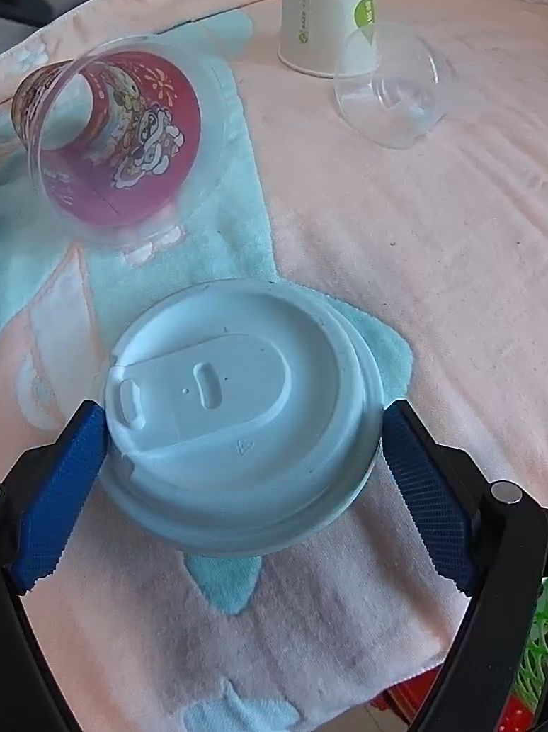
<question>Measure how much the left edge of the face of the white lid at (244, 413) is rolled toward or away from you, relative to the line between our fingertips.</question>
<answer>away by 7°</answer>
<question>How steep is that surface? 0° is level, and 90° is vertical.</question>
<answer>4°</answer>
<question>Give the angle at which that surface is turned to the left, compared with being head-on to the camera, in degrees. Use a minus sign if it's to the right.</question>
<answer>7</answer>
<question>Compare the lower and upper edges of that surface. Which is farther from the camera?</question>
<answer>upper</answer>
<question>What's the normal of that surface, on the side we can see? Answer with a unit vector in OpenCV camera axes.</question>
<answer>[-0.06, -0.45, -0.89]</answer>
